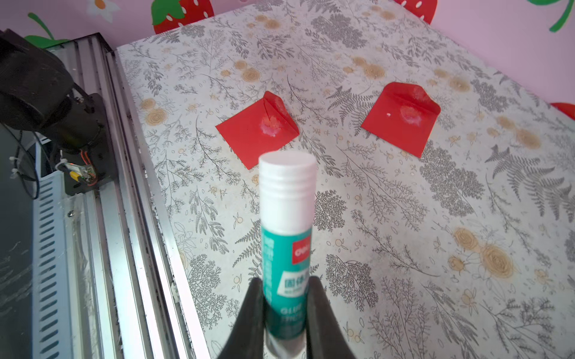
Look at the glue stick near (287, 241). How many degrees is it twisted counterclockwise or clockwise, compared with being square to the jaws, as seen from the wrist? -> 1 degree CCW
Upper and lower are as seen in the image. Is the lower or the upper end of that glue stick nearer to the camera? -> upper
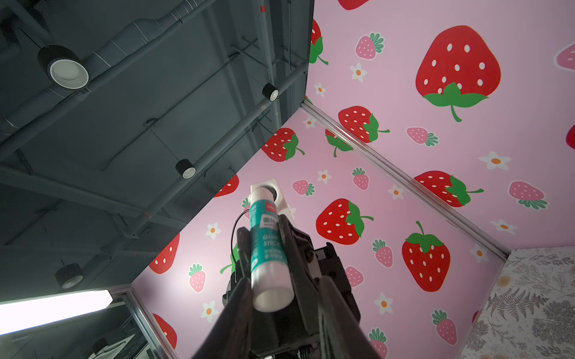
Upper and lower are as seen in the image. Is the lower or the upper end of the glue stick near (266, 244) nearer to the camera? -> lower
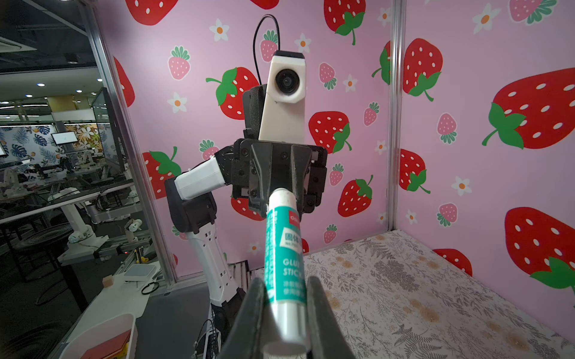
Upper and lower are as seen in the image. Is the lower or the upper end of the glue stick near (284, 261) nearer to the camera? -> lower
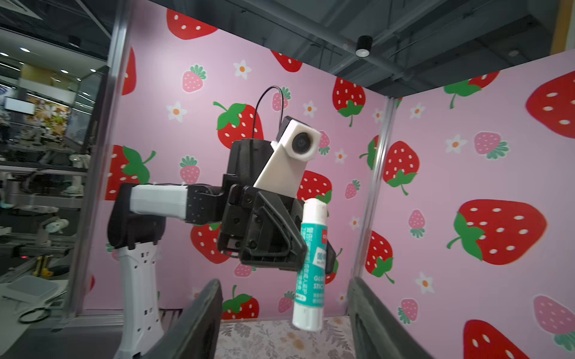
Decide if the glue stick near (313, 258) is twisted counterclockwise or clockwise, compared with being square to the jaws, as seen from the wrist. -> CW
